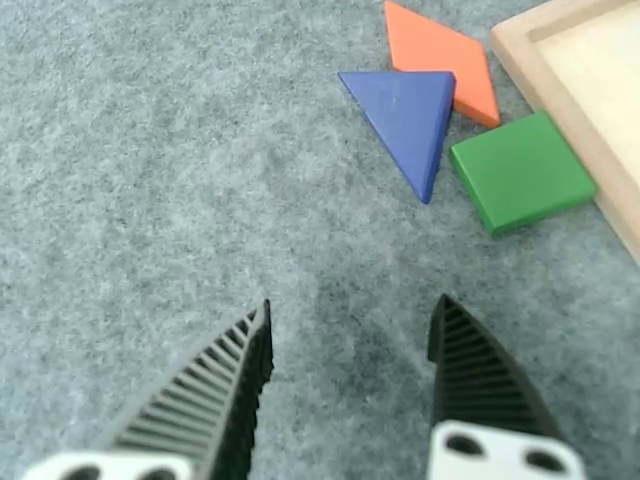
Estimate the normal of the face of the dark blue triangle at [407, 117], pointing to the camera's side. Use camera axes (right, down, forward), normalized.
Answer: (-0.36, -0.19, -0.91)
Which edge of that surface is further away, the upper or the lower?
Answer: The upper edge
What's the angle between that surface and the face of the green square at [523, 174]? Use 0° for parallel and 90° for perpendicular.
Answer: 13 degrees
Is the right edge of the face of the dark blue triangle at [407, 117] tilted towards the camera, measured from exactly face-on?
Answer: Yes
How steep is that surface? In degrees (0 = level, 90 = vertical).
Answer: 13 degrees
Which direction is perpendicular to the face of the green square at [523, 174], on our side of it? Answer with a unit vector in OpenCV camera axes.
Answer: (-0.18, -0.33, -0.93)
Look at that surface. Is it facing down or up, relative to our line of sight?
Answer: Up
